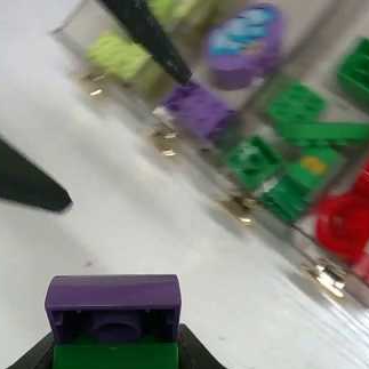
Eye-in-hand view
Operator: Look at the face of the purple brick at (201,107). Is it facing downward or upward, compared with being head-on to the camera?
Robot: Up
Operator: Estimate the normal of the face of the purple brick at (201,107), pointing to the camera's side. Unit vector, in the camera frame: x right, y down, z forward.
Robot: [-0.14, -0.31, -0.94]
